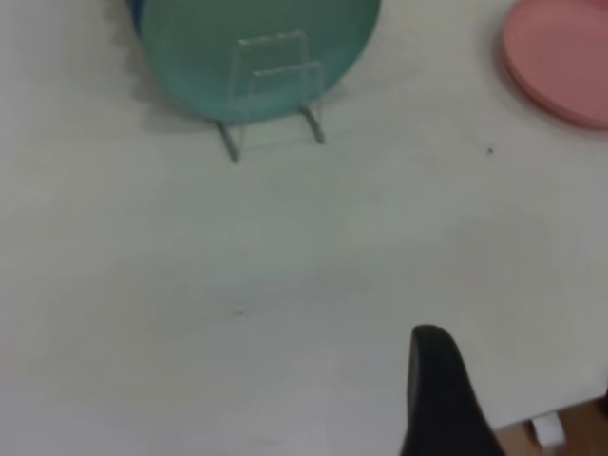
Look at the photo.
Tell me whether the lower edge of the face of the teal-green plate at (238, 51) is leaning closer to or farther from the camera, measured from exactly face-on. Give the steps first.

Normal (right, down, forward): [0.31, 0.81, -0.50]
Result: Farther.

